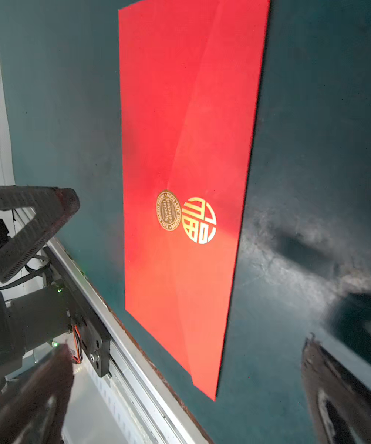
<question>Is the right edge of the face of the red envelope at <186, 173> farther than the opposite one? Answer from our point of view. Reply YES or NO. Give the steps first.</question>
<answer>Normal (right, down, forward): x=-0.70, y=0.21, z=-0.68
Result: NO</answer>
